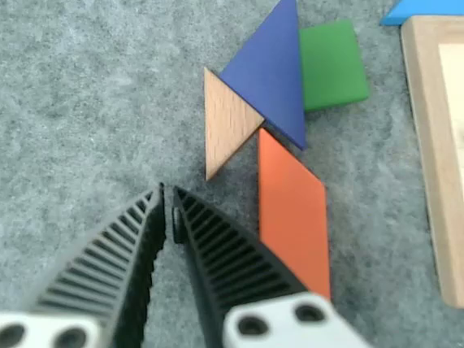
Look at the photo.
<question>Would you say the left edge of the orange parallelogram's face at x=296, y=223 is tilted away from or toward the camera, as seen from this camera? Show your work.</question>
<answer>Normal (right, down, forward): (0.18, -0.13, -0.98)
Result: Toward the camera.</answer>
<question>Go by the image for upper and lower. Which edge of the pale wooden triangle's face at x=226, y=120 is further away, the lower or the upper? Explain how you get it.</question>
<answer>Normal (right, down, forward): (0.12, -0.07, -0.99)
Result: The upper edge.</answer>
